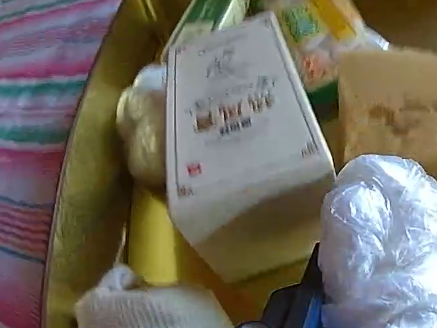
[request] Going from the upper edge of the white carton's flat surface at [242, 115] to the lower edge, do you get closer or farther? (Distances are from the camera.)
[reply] Closer.
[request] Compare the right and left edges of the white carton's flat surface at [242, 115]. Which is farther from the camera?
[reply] Left.
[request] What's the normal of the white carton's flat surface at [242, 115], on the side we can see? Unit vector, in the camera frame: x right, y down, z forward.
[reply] [-0.33, -0.61, -0.72]
